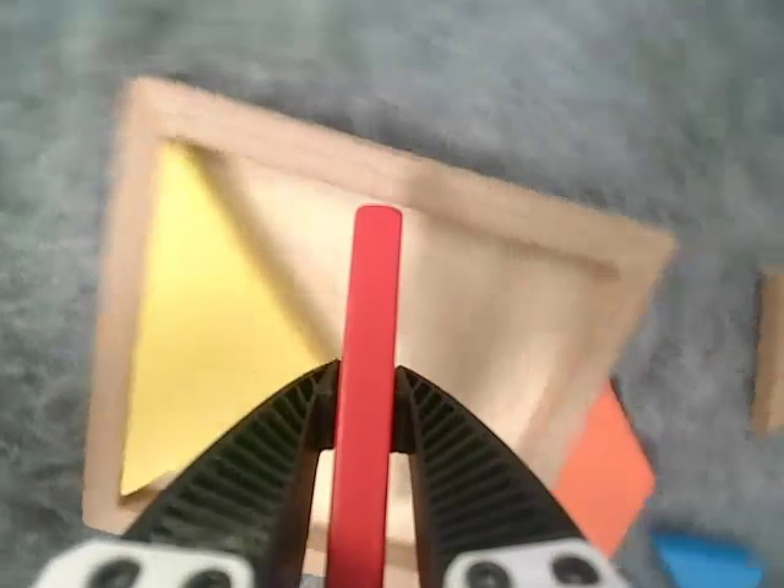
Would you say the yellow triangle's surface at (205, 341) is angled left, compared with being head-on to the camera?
Yes.

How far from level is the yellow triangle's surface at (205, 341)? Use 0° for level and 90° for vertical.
4°.

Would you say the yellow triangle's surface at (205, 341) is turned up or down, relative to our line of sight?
Down.

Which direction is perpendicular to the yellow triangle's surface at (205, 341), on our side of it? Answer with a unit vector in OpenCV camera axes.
[-0.10, 0.33, -0.94]

